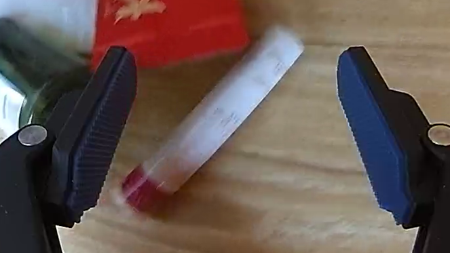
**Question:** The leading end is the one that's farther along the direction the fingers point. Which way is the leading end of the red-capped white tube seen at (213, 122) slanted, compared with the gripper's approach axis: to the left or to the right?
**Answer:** To the right.

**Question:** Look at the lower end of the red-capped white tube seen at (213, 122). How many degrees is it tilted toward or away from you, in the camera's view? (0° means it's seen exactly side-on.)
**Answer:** 4 degrees toward me.

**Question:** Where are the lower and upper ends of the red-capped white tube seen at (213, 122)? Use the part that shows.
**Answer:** (129, 207) and (293, 32)

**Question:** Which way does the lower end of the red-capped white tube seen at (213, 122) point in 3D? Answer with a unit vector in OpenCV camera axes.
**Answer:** x=-0.66, y=0.74, z=-0.08

